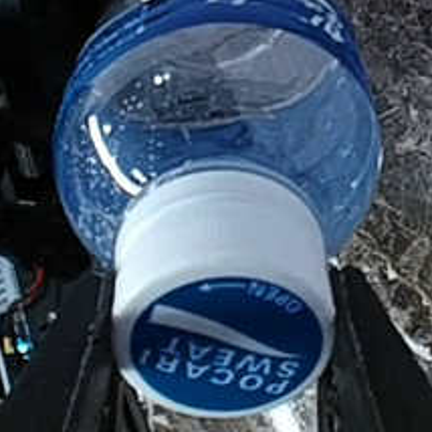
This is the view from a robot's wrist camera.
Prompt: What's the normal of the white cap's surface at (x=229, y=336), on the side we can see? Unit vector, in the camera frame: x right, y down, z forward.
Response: [0.06, 0.50, -0.86]

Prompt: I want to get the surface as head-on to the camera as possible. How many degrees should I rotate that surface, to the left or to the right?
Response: turn it 6° left

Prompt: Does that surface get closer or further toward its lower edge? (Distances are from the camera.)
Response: further

